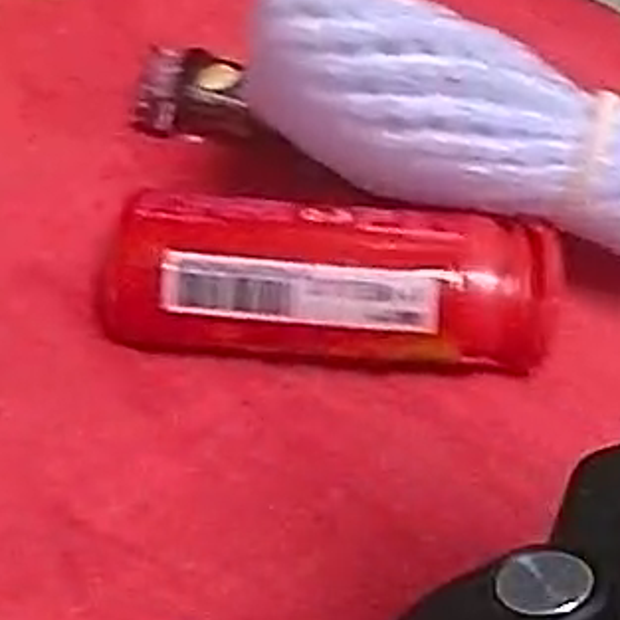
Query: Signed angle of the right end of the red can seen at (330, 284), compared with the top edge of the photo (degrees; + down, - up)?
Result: 6
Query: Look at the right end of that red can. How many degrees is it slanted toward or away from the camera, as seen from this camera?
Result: 1° toward.
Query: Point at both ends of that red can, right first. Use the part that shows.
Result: (560, 303) and (101, 258)
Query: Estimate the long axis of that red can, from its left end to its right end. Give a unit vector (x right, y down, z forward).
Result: [1.00, 0.08, -0.03]
